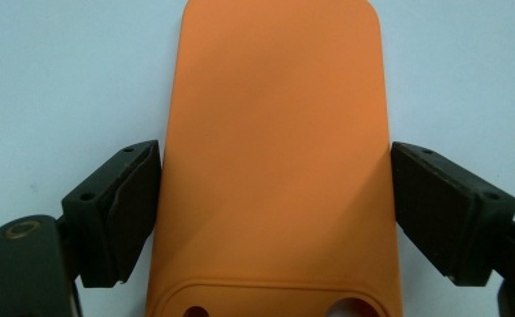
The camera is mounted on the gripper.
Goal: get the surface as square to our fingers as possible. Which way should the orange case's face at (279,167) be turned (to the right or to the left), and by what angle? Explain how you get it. Normal (right, down, forward): [0.03, -0.23, -0.97]
Fingers: [0.00, -0.30, 0.95]
Result: turn it 2° left
